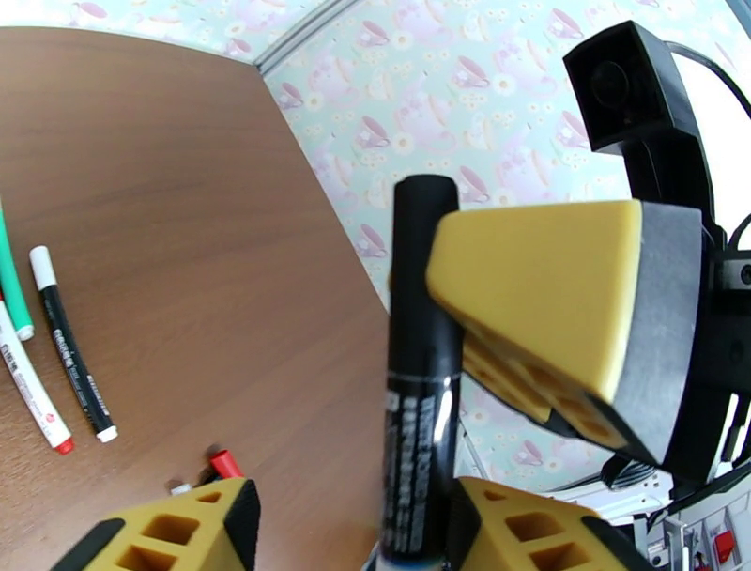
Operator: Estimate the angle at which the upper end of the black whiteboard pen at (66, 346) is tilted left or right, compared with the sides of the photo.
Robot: Left by 21 degrees
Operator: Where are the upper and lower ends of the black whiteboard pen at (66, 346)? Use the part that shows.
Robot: (36, 246) and (110, 441)
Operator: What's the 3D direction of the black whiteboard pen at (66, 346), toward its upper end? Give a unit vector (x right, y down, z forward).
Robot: x=-0.45, y=-0.89, z=0.00
